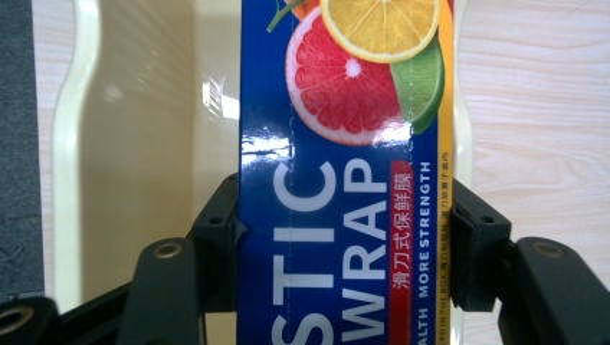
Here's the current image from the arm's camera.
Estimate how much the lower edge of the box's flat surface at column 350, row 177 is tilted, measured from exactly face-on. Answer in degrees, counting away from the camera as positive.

0

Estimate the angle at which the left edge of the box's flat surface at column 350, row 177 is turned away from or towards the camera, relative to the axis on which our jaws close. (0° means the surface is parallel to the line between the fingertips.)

1° towards.

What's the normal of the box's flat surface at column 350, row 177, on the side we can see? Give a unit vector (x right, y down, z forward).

(0.02, -0.02, -1.00)

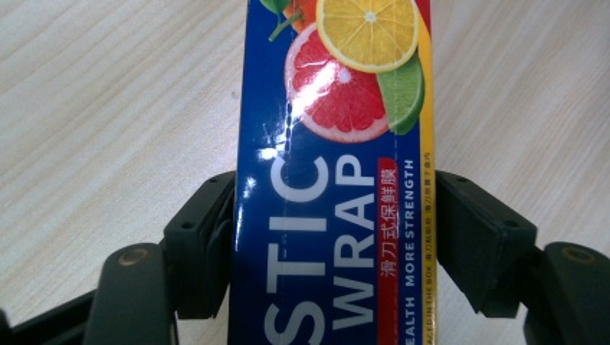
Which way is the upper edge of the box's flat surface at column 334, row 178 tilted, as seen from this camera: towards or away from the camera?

Away.

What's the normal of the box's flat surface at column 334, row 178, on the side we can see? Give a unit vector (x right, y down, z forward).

(0.05, -0.17, -0.98)

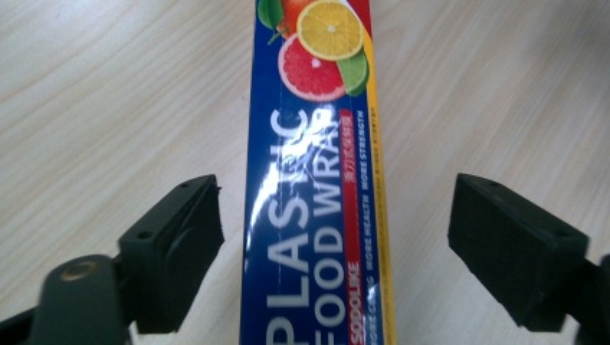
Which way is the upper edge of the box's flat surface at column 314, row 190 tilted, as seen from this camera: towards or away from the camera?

Away.

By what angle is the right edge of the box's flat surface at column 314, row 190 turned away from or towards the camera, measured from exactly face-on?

6° away.

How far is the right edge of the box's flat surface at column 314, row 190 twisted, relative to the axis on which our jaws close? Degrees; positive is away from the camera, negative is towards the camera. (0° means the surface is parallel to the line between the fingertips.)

4

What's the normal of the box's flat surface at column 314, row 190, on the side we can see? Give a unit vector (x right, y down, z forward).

(0.07, -0.30, -0.95)

